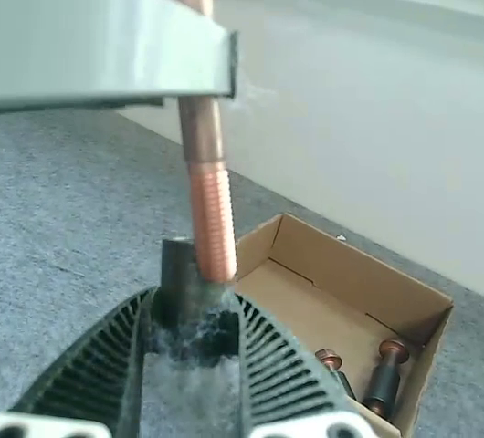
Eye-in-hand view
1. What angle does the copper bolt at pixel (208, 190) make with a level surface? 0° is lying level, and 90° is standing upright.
68 degrees
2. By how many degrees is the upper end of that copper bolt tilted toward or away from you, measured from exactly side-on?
14 degrees toward
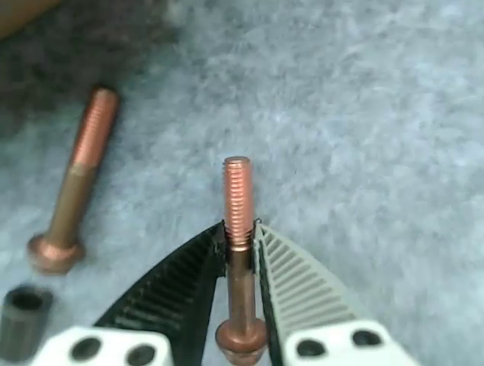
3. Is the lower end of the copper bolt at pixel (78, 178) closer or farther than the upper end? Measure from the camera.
farther
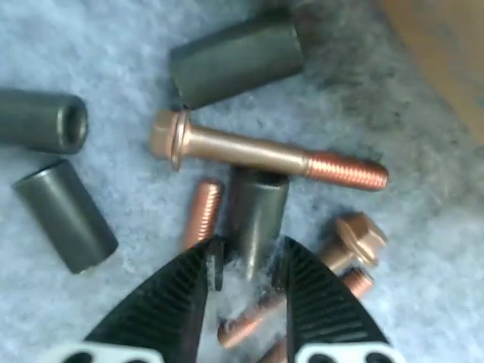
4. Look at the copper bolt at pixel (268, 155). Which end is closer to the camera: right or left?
left
